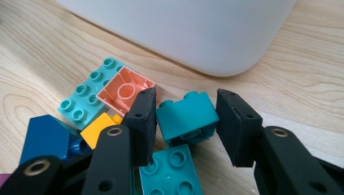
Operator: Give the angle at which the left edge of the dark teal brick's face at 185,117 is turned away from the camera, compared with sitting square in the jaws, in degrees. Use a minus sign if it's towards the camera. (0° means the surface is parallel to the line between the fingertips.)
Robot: 4
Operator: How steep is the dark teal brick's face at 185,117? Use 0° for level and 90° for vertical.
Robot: 5°
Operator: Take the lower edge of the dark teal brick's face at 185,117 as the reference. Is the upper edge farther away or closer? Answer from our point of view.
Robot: Farther away
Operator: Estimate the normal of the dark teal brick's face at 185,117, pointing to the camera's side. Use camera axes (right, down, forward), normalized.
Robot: x=-0.05, y=-0.51, z=-0.86
